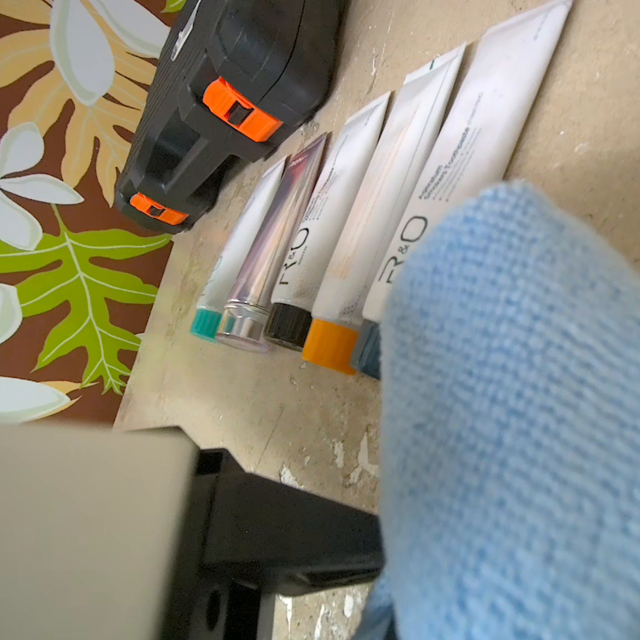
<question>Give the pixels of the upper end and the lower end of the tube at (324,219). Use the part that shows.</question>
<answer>(377,85) and (274,343)</answer>
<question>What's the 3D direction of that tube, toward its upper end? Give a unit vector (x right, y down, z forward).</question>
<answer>(0.34, -0.91, 0.24)</answer>
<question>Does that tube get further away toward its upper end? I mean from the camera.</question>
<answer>yes</answer>
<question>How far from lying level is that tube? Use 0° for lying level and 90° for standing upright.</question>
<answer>9°</answer>
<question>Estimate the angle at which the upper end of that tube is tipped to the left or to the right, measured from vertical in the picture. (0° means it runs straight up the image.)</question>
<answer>right by 22°</answer>
